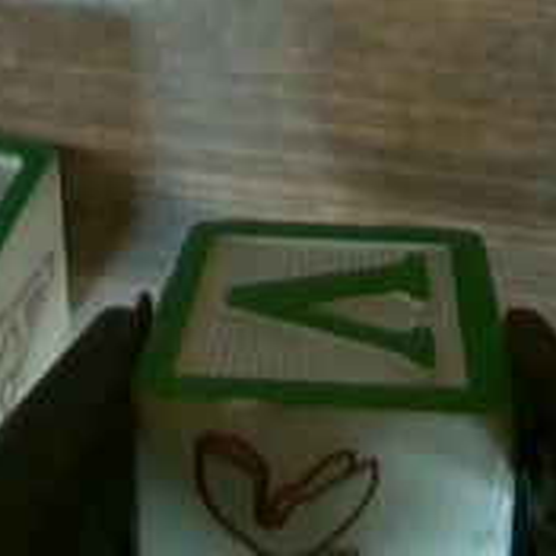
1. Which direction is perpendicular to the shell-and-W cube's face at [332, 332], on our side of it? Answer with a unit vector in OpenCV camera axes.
x=0.01, y=-0.86, z=-0.51
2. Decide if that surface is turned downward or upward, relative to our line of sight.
Up.
